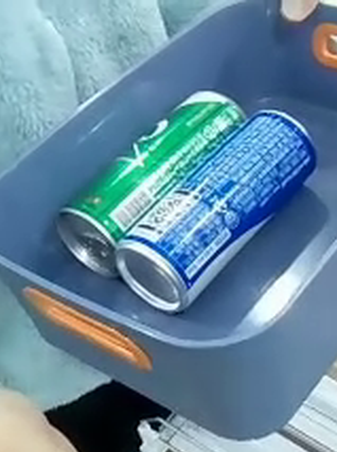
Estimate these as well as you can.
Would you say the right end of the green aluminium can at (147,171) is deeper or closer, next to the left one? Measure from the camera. deeper
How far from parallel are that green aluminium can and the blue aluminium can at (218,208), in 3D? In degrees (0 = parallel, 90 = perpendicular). 1 degree
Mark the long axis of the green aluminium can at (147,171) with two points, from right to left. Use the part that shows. (230,99) and (66,247)
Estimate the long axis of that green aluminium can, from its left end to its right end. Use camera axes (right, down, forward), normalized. (0.63, -0.63, 0.46)
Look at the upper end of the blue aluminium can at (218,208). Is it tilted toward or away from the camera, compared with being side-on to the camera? away
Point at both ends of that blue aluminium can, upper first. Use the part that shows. (302,126) and (136,293)
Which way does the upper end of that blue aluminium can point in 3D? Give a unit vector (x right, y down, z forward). (0.62, -0.63, 0.47)
